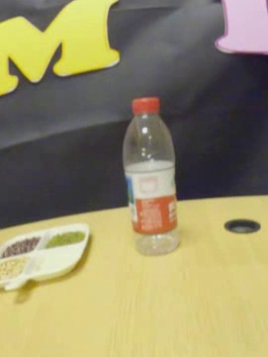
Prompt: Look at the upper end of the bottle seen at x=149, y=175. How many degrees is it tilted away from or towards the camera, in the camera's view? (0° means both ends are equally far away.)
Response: Towards by 7°.

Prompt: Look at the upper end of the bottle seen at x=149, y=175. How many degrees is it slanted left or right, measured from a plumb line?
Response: Right by 1°.

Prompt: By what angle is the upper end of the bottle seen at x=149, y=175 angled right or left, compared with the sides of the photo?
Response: Left by 4°.

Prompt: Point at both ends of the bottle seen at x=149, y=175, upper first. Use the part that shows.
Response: x=146, y=97 and x=157, y=254

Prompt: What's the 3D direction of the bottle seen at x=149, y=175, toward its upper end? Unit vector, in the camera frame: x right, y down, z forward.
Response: (-0.10, -0.99, -0.12)

